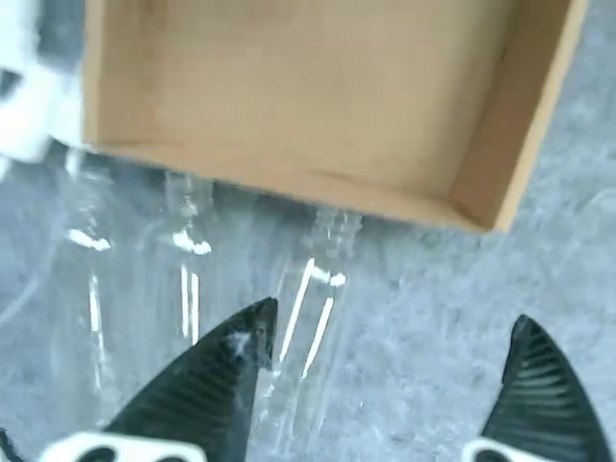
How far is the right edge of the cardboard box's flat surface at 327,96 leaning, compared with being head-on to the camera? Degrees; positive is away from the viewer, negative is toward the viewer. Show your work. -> Normal (right, down, forward): [-0.05, 0.25, -0.97]
Result: 0
